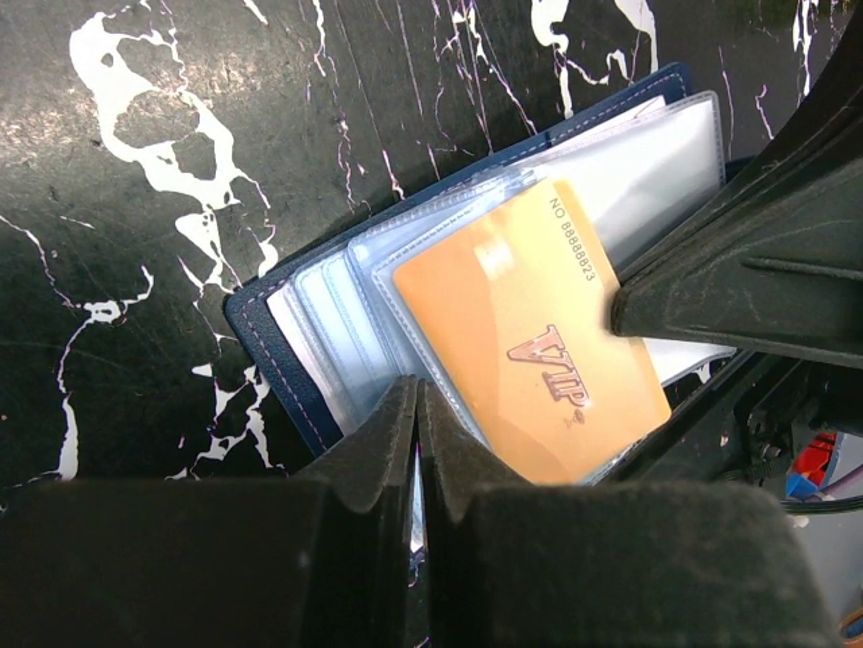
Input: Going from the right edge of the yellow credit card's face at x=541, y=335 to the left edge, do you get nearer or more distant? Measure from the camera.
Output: Nearer
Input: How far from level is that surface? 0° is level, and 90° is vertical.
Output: 28 degrees
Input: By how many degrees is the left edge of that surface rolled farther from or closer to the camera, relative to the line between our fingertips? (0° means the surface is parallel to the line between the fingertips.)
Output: Closer to the camera by 6 degrees
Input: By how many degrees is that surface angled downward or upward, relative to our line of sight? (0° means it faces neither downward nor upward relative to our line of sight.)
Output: Downward by 17 degrees
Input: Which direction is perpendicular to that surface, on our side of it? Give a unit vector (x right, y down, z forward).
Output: x=0.12, y=0.26, z=-0.96
